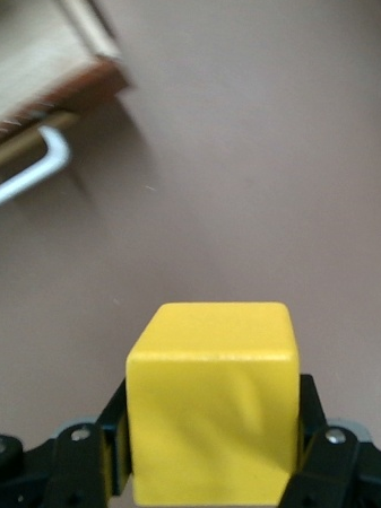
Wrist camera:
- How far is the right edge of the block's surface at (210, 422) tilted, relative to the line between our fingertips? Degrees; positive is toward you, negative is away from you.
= 0
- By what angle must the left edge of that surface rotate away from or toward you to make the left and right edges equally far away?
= turn it toward me by 5°
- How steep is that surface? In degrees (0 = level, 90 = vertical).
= 4°
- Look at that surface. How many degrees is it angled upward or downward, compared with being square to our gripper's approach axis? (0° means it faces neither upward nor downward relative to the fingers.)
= up by 2°
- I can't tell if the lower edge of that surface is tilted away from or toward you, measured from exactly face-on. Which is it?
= away
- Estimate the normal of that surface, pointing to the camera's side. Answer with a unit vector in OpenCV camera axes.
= x=-0.12, y=0.12, z=-0.99
